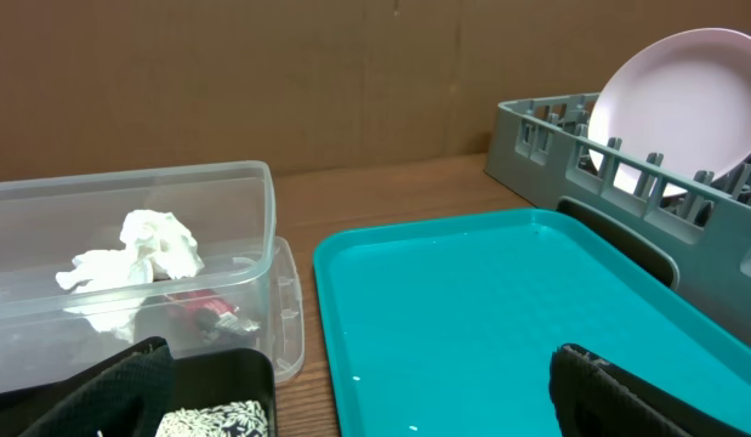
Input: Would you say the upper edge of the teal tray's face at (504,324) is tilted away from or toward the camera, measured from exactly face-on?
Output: Away
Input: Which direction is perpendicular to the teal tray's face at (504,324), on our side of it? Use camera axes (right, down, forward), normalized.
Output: x=-0.01, y=-0.86, z=-0.50
